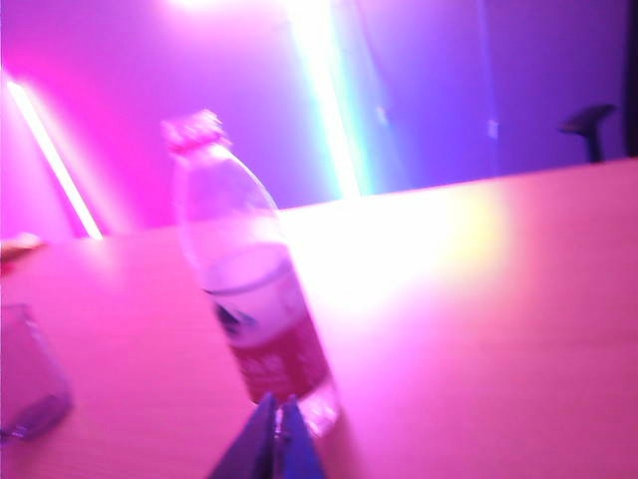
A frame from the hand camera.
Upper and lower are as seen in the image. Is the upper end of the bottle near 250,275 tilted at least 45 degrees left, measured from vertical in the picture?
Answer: no
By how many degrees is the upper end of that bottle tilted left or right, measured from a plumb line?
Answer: 2 degrees left
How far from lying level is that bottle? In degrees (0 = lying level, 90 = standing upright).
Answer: 84 degrees
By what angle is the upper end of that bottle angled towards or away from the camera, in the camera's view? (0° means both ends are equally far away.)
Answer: 21 degrees towards
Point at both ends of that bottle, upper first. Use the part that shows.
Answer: 182,116 and 317,436
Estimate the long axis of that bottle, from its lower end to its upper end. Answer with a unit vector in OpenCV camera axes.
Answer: (-0.33, -0.90, -0.29)
